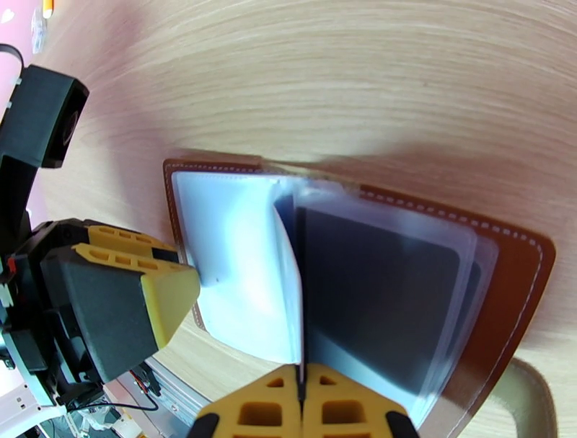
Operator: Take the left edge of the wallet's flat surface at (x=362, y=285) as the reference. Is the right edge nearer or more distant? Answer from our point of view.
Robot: nearer
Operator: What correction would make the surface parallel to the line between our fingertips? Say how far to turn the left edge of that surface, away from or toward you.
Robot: turn it toward me by 29°
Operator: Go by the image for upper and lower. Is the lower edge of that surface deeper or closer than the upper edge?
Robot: deeper
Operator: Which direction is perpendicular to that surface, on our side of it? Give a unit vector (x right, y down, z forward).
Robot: [-0.51, 0.30, -0.81]
